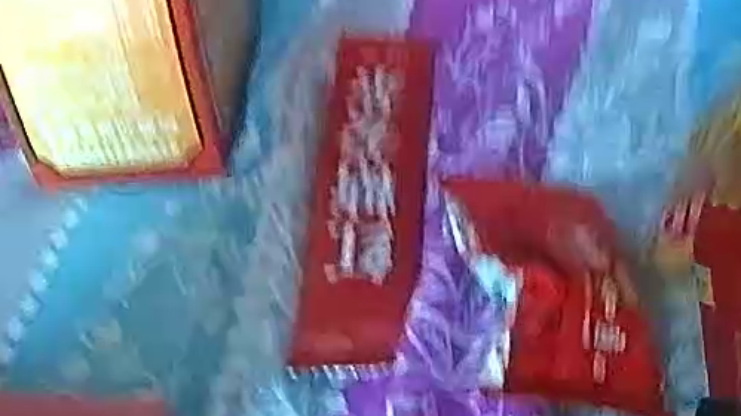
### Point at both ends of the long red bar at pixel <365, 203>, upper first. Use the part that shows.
<386, 32> and <355, 375>

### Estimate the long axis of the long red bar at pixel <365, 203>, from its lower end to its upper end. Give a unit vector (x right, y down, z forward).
(0.07, -0.75, 0.66)

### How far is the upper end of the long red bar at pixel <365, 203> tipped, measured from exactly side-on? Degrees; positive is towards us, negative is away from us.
-43

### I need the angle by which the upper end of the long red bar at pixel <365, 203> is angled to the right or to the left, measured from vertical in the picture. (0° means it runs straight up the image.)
5 degrees right

